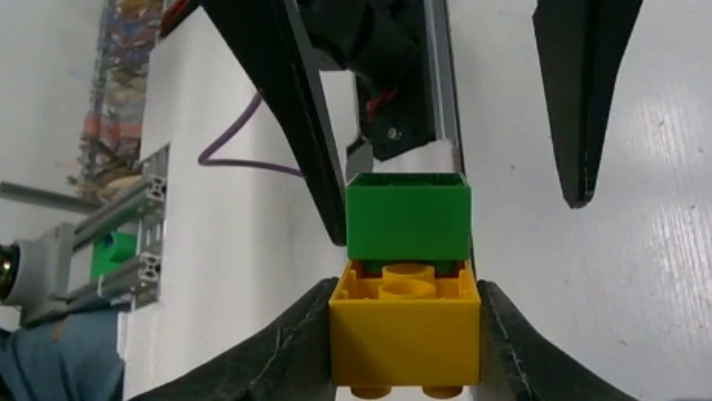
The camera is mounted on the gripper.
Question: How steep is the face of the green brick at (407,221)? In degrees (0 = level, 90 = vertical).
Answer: 49°

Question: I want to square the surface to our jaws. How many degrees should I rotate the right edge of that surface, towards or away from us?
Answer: Turn it 2° towards us

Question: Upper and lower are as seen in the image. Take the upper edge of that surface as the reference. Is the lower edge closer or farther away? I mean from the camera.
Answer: Farther away

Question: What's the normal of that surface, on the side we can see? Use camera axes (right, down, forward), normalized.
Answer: (-0.09, 0.16, -0.98)

